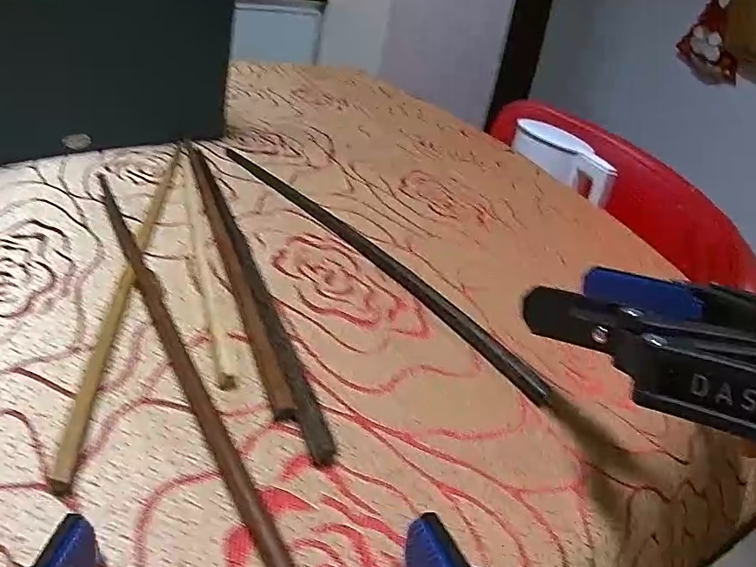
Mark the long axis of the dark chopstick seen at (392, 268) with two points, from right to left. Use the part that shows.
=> (550, 402) and (223, 149)
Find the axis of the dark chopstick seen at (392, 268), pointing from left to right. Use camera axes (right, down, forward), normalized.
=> [0.65, 0.53, -0.55]
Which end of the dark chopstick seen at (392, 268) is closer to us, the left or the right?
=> right
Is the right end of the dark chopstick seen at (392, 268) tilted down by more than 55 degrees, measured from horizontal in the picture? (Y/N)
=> N
